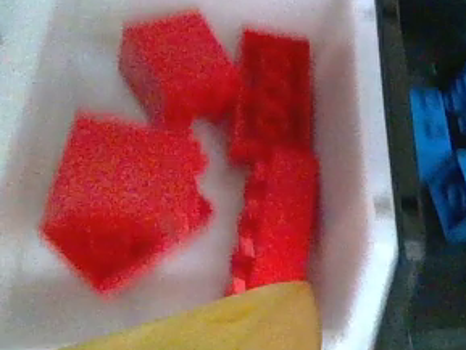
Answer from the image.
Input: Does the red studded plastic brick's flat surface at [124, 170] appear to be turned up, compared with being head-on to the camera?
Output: Yep.
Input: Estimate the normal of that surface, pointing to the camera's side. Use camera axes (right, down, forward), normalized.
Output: [0.21, -0.28, -0.94]
